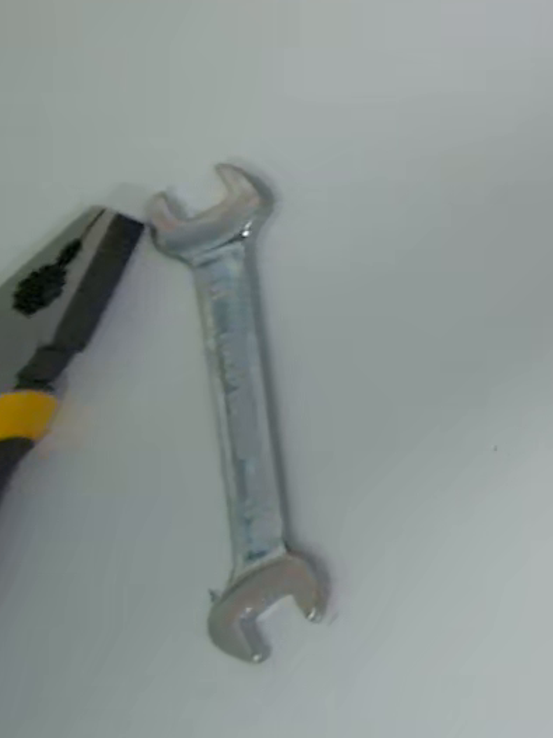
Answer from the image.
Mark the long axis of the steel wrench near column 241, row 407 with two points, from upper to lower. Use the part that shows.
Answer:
column 205, row 166 and column 278, row 654
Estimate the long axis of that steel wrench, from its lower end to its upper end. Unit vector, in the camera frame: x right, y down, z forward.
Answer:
[-0.18, -0.92, 0.34]
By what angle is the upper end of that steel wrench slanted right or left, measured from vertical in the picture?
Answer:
Left by 9 degrees.
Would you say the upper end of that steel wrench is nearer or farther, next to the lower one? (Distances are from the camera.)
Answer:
Farther.
